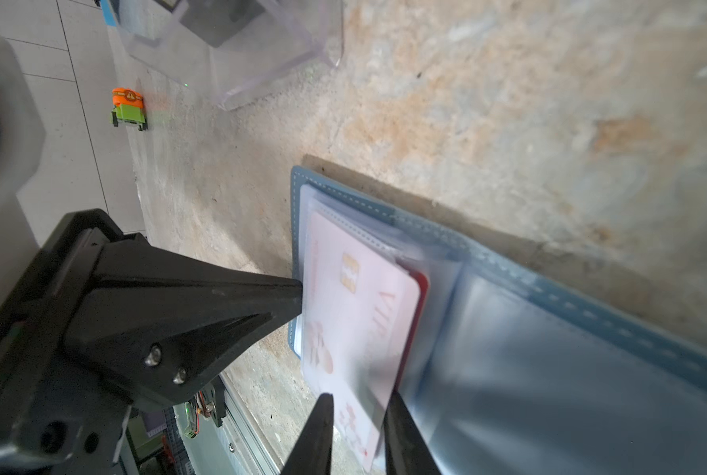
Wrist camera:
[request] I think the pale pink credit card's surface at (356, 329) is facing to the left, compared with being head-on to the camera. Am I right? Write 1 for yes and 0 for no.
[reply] 1
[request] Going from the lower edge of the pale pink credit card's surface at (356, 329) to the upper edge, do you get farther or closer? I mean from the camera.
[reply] closer
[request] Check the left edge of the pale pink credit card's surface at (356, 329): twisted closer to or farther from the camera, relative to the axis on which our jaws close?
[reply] farther from the camera
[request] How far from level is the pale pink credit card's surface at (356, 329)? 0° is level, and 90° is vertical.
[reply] 8°
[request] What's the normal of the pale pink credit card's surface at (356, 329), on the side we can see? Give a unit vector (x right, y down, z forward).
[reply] (-0.80, 0.15, -0.59)
